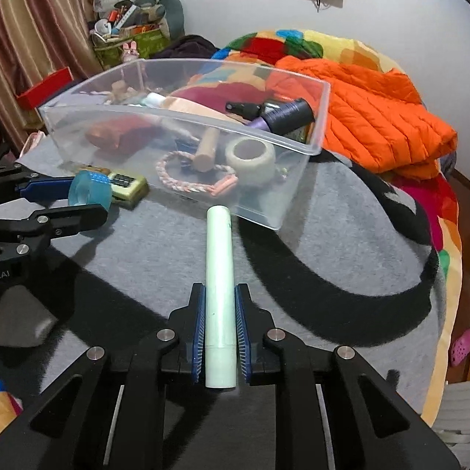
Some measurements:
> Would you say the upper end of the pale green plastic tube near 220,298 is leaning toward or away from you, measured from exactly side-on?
away from me
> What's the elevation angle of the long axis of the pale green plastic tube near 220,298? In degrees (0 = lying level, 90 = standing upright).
1 deg
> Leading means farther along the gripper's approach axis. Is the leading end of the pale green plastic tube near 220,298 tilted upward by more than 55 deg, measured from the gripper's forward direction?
no
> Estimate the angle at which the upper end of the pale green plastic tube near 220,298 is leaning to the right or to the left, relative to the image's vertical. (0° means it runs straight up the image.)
to the left by 2 deg
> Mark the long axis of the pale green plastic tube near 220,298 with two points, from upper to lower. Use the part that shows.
217,206 and 222,388
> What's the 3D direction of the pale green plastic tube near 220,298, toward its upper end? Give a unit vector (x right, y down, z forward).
[-0.07, -0.81, 0.58]
